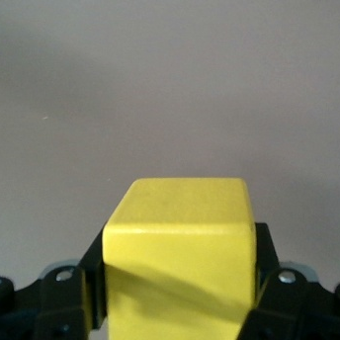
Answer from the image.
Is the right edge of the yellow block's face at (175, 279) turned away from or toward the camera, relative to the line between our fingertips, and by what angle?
toward the camera by 1 degree
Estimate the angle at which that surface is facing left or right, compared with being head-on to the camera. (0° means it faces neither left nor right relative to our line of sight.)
left by 7 degrees
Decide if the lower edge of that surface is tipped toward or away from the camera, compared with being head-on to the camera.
away from the camera
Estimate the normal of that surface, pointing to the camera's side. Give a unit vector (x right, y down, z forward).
[-0.12, 0.28, -0.95]
